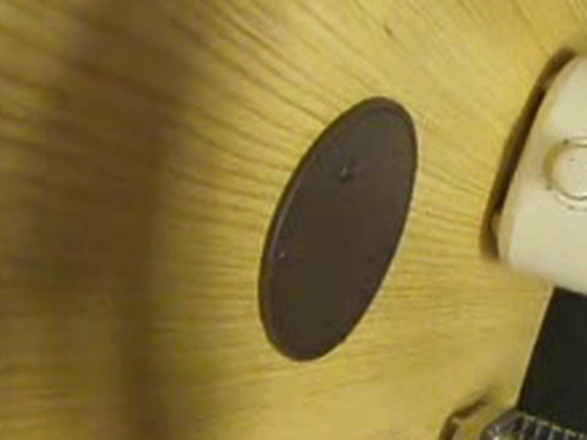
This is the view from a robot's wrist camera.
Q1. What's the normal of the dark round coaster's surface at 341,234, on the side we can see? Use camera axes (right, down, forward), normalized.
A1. [0.81, 0.31, -0.50]

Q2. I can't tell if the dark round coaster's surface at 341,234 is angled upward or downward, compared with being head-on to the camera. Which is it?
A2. Down.

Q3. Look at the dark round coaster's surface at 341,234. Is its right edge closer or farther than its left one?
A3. Farther.

